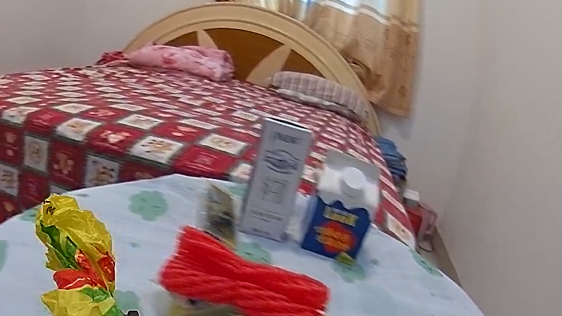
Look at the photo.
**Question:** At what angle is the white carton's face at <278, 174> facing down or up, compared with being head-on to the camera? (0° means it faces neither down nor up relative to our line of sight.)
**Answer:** down by 17 degrees

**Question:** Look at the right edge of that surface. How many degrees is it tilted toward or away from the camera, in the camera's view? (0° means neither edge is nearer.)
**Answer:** away from the camera by 5 degrees

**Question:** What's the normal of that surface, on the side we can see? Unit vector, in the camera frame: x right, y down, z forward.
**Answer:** x=0.09, y=0.25, z=-0.96

